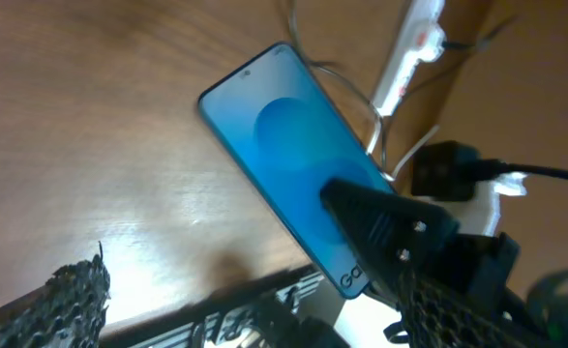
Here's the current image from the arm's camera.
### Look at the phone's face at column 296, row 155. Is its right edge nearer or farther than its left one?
farther

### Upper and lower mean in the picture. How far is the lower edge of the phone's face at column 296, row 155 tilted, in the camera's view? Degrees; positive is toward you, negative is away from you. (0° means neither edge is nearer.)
3

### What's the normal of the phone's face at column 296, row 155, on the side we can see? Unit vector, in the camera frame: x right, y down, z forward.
(0.35, 0.00, -0.94)

